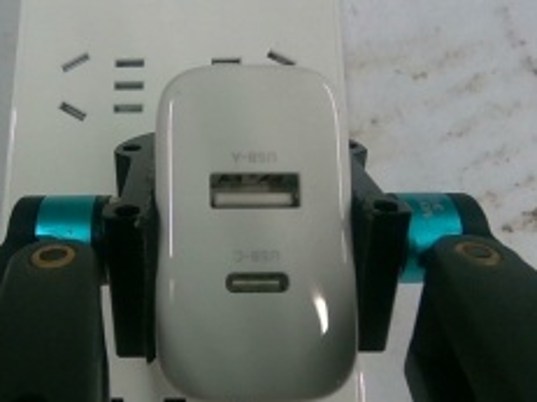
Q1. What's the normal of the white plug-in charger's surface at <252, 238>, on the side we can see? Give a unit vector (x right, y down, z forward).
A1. x=0.13, y=-0.17, z=-0.98

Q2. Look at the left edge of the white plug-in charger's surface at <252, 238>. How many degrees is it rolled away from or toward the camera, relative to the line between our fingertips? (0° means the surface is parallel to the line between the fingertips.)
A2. 1° away

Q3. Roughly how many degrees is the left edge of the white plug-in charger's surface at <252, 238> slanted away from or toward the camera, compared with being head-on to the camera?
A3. 6° toward

